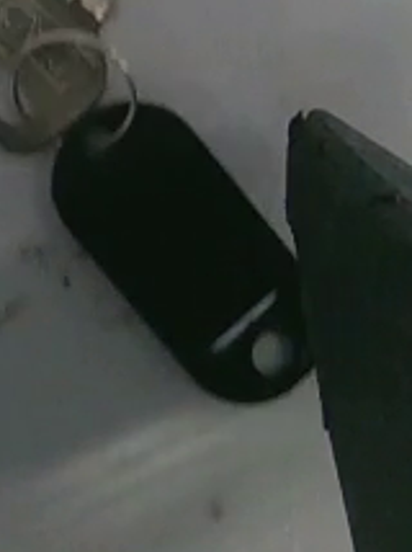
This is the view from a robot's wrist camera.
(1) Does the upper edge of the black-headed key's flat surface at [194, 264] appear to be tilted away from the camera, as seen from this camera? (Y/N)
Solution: N
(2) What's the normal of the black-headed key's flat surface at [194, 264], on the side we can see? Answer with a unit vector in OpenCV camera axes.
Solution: [0.21, 0.29, -0.94]
